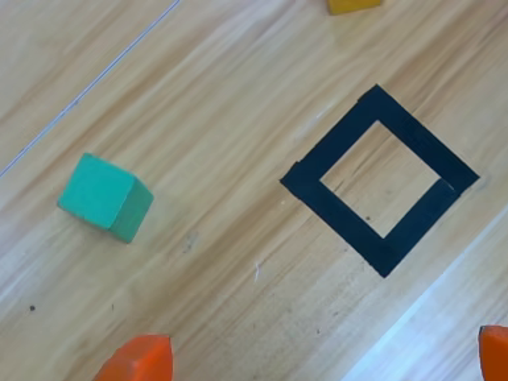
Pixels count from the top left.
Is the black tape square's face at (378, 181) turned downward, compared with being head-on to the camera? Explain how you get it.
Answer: Normal (right, down, forward): (-0.10, -0.33, -0.94)
Result: no
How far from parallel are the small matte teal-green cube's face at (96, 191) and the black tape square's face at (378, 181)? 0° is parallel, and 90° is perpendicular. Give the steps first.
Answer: Normal (right, down, forward): (-0.10, -0.31, -0.94)
Other normal: (-0.10, -0.33, -0.94)
Result: 1°
